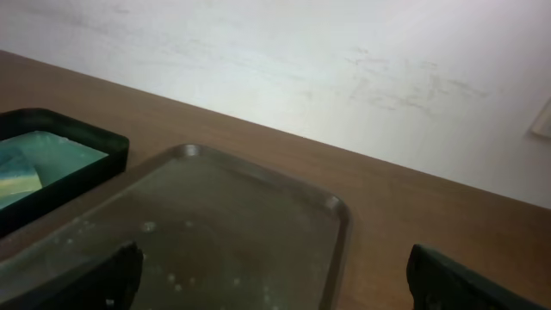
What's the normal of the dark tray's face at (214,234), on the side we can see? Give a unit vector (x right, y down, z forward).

(0.20, -0.86, -0.46)

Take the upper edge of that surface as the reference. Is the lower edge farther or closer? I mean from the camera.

closer

